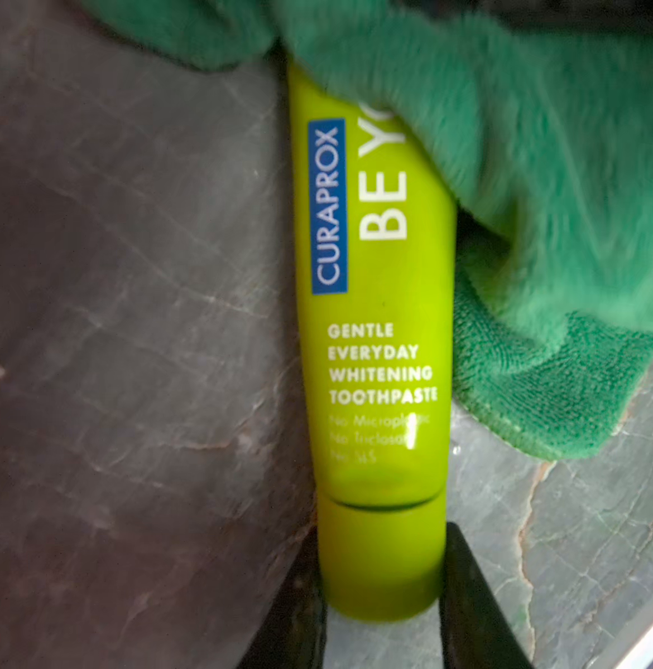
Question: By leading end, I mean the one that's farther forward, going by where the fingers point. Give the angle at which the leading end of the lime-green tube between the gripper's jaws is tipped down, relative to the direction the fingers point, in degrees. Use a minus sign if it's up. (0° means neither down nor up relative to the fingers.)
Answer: -66

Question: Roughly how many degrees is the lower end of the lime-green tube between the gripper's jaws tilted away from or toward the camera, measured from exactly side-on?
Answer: away from the camera by 6°

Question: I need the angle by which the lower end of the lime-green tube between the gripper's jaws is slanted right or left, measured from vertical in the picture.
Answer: right by 2°

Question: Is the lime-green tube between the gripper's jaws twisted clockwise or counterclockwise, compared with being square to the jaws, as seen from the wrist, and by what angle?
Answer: counterclockwise by 2°

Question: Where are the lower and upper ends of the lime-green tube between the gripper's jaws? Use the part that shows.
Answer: (386, 620) and (364, 62)

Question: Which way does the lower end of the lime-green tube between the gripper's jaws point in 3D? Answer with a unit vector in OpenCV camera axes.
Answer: x=0.05, y=1.00, z=0.06

